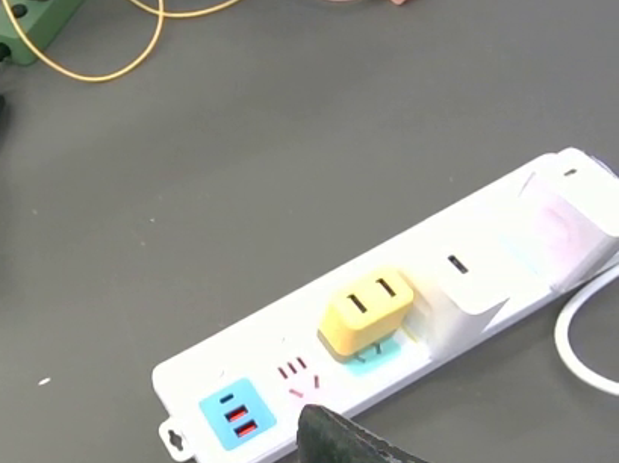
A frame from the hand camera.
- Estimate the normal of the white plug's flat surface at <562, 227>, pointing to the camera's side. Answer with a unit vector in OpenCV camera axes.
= x=-0.74, y=0.47, z=-0.48
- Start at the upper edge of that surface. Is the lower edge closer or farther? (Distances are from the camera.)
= farther
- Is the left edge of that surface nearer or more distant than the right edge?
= more distant
